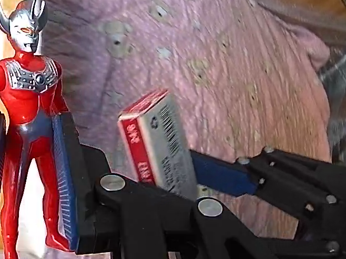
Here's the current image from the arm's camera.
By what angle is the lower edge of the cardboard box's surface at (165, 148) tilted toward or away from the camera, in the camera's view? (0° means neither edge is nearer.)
toward the camera by 5 degrees
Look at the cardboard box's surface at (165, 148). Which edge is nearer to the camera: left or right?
the left edge
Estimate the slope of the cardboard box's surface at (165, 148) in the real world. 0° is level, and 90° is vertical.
14 degrees
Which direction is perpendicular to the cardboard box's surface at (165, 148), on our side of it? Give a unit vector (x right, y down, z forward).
[0.86, -0.09, -0.50]
